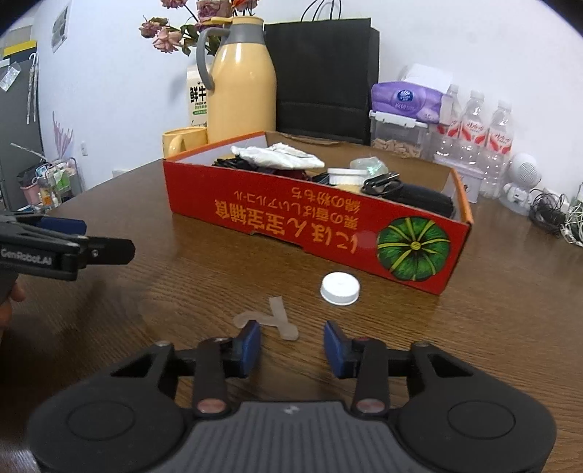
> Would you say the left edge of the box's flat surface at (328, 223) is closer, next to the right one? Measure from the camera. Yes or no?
no
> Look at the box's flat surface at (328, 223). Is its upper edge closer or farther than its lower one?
closer
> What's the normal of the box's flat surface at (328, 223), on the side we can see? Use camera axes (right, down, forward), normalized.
(-0.47, 0.47, -0.75)
